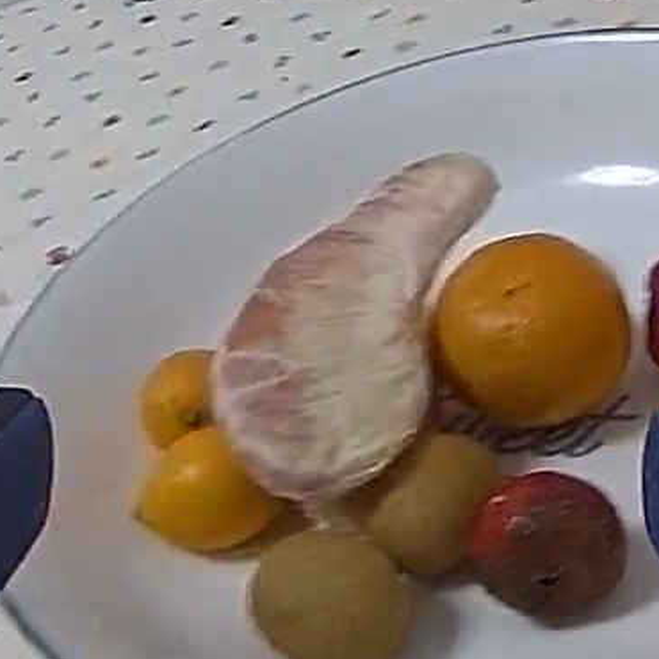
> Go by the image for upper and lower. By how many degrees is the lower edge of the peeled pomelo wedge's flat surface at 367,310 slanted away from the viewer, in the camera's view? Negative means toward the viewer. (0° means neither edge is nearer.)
-44
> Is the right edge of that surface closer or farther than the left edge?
closer
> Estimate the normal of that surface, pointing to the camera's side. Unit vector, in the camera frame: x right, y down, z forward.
[-0.14, -0.68, -0.72]
